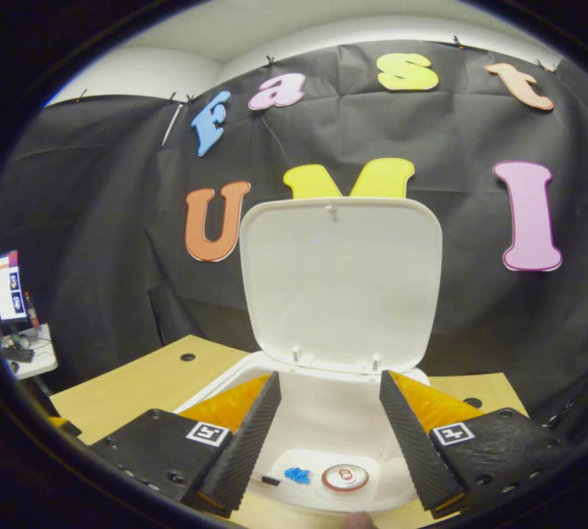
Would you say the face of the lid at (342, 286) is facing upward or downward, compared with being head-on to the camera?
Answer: Downward.
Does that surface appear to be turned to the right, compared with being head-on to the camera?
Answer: No.
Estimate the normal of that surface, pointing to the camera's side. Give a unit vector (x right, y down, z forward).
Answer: [-0.40, 0.21, -0.89]
